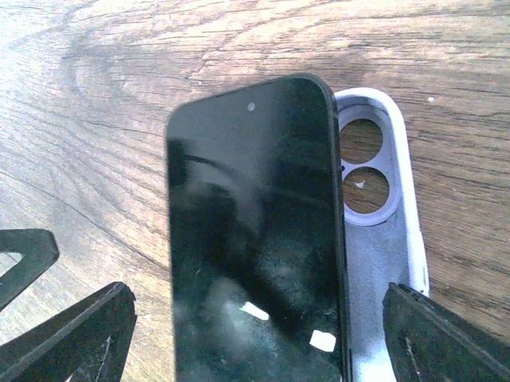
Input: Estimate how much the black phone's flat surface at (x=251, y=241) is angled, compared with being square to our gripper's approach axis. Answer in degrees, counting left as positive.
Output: 36
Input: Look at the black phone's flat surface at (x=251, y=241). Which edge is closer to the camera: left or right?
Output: Right.
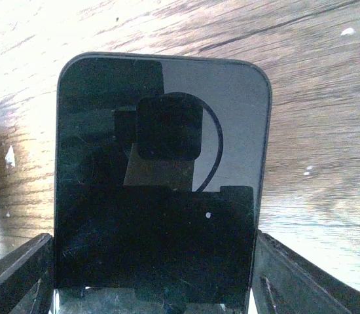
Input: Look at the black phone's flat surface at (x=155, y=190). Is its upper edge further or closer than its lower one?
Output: Closer.
